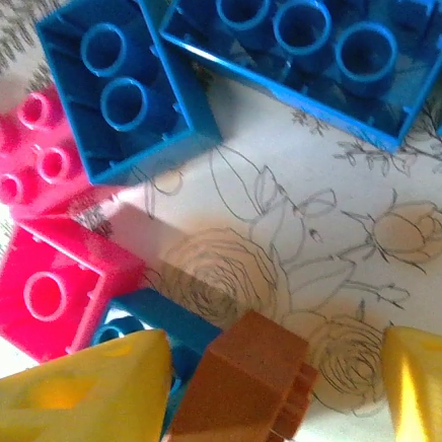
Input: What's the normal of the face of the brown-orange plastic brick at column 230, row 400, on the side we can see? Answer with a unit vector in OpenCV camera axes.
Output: (-0.23, -0.06, -0.97)
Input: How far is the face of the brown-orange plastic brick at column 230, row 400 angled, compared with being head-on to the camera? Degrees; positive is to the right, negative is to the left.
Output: -12
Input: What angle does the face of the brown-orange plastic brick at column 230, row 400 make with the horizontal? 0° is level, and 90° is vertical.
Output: 10 degrees
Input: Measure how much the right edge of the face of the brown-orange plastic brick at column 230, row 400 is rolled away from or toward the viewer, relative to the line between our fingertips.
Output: 6 degrees toward
